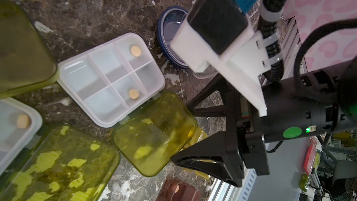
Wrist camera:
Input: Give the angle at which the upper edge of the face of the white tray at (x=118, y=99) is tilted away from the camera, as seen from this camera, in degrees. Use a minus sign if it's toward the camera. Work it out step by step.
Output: Normal (right, down, forward): (0.53, -0.04, -0.85)
Result: 3
